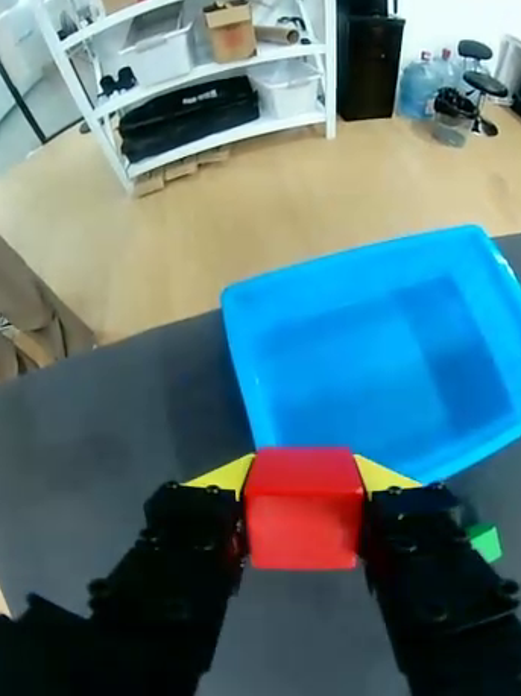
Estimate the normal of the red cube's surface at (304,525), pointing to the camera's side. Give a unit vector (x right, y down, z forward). (-0.12, 0.04, -0.99)
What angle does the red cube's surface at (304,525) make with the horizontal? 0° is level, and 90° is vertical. 23°
